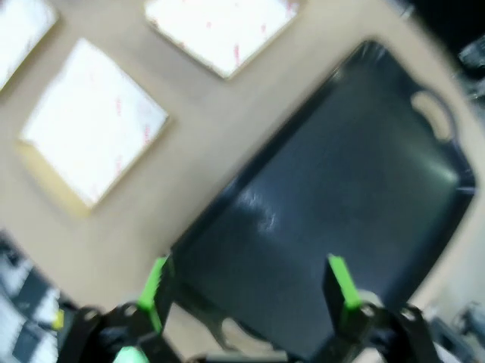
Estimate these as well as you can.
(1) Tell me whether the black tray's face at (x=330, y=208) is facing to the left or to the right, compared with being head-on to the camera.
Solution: right
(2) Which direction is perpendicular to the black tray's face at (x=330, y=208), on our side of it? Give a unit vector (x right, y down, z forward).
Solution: (0.14, 0.06, -0.99)
